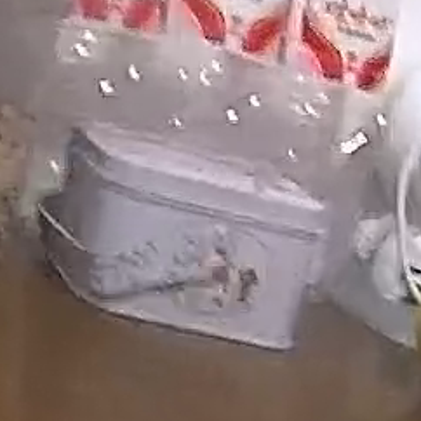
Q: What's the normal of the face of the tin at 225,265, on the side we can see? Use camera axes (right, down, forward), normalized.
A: [0.41, 0.21, -0.89]
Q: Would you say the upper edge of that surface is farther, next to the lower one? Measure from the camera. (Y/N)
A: N
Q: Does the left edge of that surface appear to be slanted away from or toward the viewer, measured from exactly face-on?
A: toward
